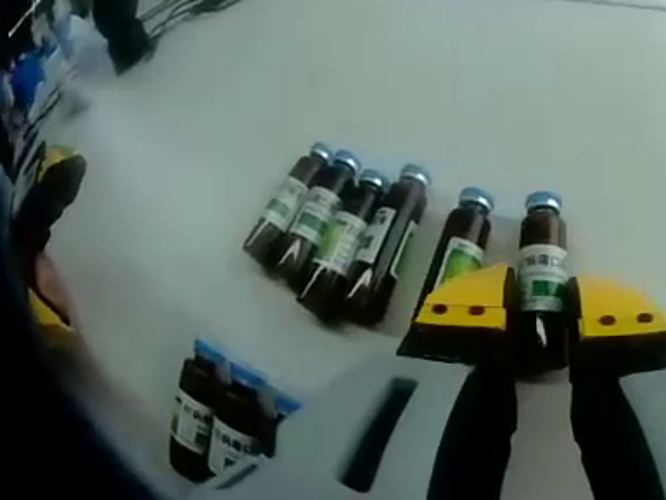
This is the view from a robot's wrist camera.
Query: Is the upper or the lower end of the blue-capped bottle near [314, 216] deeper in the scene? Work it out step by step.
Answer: Ends: lower [282, 281]; upper [351, 152]
Axis, upper to lower (right, down, forward): x=-0.45, y=0.85, z=-0.27
Result: Upper
